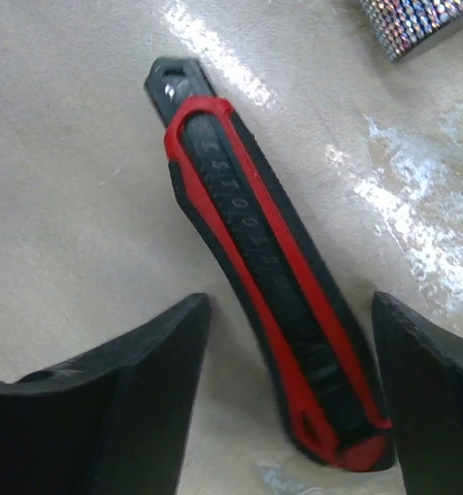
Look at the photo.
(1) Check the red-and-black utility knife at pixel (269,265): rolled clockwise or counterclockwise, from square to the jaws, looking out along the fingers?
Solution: counterclockwise
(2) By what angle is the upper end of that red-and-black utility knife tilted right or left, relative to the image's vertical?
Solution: left by 27 degrees
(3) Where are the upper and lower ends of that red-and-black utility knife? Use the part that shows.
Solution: (164,56) and (374,475)
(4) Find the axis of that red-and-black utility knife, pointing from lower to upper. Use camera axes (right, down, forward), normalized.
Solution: [-0.45, -0.89, -0.03]
